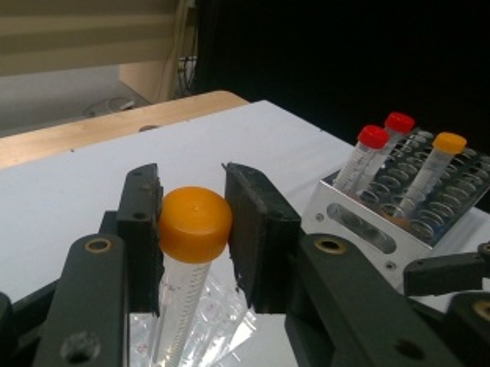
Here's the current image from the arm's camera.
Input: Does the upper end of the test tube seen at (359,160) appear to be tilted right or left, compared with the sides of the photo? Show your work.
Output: Ends: upper (380,127); lower (339,190)
Result: right
